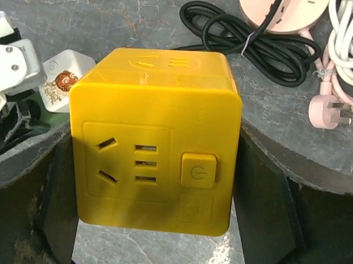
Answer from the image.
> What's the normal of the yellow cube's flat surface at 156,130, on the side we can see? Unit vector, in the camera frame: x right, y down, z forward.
[-0.06, 0.44, -0.90]
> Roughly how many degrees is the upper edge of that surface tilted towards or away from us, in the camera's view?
26° towards
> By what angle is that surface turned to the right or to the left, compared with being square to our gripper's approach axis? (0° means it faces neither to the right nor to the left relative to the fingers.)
7° left
